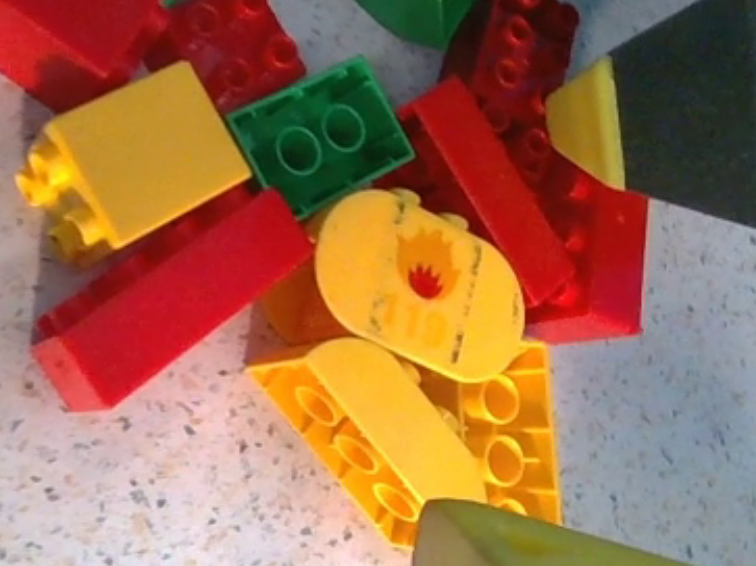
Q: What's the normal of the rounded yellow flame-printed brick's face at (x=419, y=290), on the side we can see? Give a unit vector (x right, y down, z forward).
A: x=0.56, y=-0.16, z=-0.81
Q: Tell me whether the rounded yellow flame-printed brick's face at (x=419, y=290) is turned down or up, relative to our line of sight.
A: Up.
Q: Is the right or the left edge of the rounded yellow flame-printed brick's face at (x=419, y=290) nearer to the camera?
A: The left edge.
